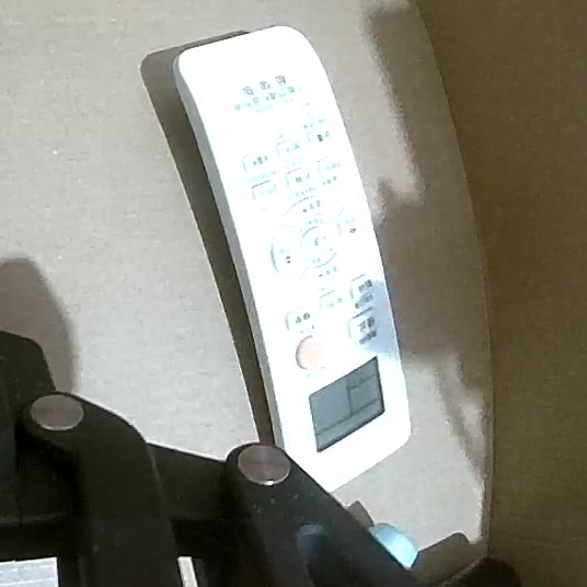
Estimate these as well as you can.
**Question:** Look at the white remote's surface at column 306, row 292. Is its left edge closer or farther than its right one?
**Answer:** Closer.

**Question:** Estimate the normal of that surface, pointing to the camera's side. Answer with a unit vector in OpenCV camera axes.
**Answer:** (0.54, 0.02, -0.84)

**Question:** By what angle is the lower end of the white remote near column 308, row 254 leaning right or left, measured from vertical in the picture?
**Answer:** 13° right.

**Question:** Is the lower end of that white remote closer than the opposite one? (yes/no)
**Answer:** No.

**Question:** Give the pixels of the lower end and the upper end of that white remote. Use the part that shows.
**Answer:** column 344, row 488 and column 240, row 26

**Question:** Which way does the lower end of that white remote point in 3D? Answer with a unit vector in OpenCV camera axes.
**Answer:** (0.24, 0.95, 0.17)

